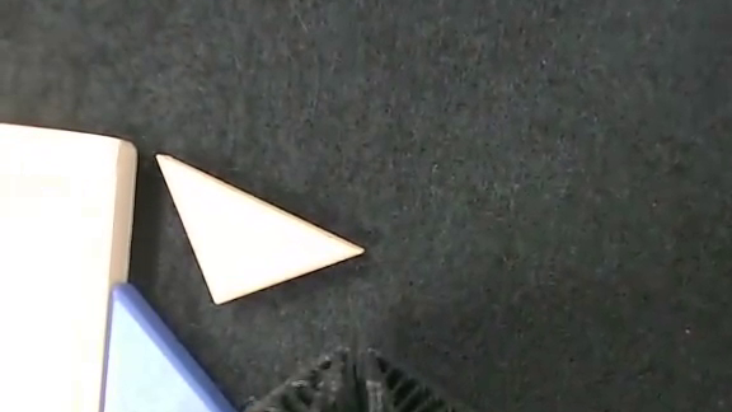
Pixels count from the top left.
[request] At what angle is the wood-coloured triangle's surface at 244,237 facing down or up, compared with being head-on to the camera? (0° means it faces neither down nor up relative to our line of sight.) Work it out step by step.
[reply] Normal (right, down, forward): (-0.05, -0.06, -1.00)
Result: 0°.
